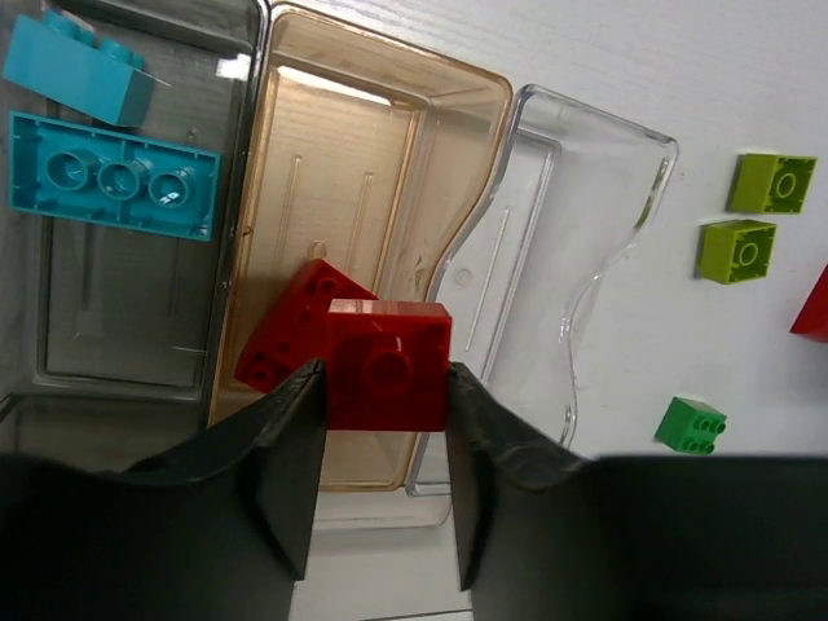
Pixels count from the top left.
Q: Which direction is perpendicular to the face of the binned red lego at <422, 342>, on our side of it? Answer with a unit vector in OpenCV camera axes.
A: [-0.01, 0.24, -0.97]
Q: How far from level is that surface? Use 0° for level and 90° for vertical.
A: 21°
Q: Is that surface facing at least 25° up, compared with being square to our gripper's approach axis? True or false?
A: true
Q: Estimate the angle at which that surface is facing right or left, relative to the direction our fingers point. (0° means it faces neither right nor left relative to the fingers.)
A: 1° left
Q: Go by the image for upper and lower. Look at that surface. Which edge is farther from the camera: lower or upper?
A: the lower edge
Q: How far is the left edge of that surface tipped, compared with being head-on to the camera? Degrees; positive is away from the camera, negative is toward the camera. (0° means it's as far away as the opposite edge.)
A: 0
